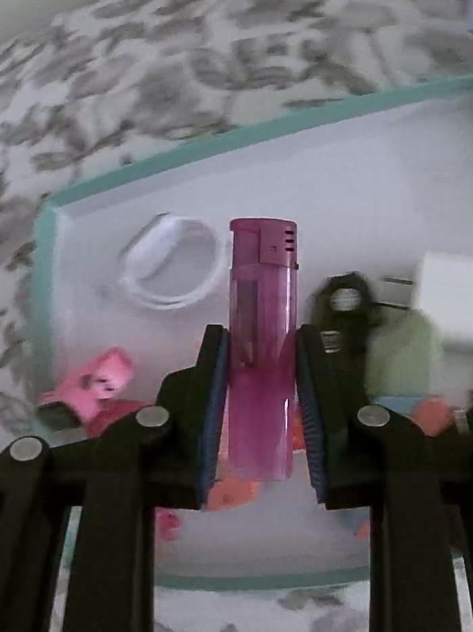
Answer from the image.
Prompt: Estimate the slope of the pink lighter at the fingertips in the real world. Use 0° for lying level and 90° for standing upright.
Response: 13°

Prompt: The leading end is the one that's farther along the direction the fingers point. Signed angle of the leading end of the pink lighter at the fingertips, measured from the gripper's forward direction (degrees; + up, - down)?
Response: 65

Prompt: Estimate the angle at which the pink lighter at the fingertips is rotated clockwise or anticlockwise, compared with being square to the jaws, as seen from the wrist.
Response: 1° clockwise

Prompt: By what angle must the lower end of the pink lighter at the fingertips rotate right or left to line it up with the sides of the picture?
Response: Turn it 1° right

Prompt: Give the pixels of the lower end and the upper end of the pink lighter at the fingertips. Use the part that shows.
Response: (x=259, y=483) and (x=263, y=217)

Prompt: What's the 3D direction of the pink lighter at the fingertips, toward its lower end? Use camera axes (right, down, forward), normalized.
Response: x=-0.02, y=1.00, z=0.03

